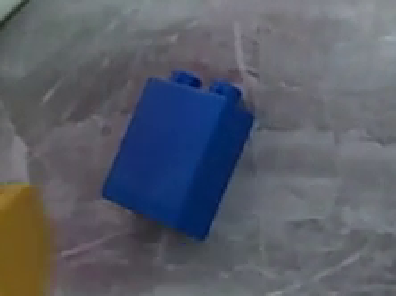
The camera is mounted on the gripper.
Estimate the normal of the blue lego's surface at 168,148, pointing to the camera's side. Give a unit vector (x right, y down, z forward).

[-0.57, -0.27, -0.78]

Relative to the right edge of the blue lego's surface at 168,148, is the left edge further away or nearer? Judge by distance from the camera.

further away

